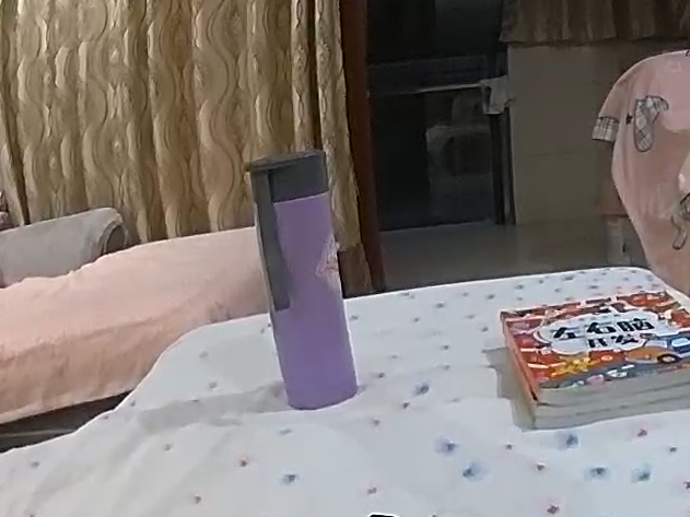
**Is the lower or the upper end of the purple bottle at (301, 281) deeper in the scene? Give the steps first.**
Ends: upper (282, 154); lower (329, 406)
Axis, lower to upper (right, down, forward): (-0.17, -0.96, -0.22)
Result: lower

